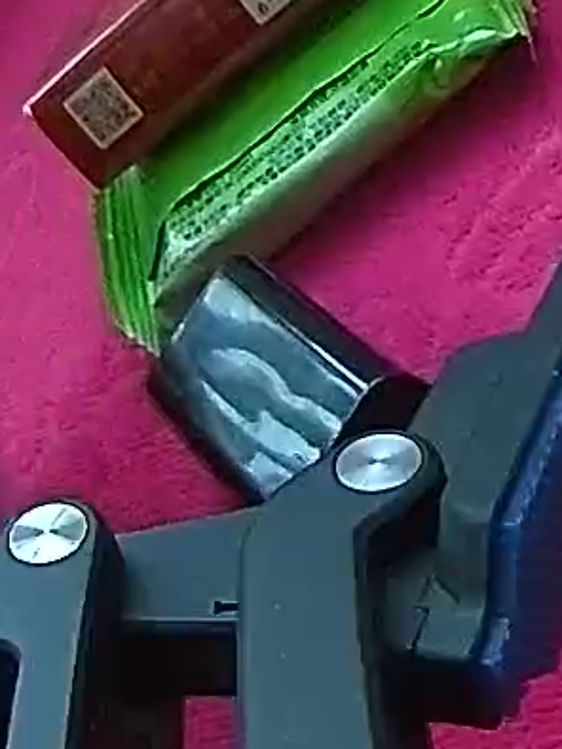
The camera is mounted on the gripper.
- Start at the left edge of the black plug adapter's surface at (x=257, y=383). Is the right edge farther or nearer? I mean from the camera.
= Nearer
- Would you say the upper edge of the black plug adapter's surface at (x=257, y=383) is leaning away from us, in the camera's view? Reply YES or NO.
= YES
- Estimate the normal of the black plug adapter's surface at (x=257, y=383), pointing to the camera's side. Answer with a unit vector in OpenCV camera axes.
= x=-0.66, y=-0.36, z=-0.66
